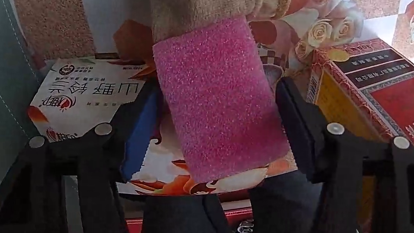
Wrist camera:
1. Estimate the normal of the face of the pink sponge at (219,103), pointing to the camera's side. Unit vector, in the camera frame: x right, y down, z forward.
[-0.03, 0.02, -1.00]
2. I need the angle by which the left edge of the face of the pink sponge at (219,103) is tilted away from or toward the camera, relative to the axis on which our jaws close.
0 degrees
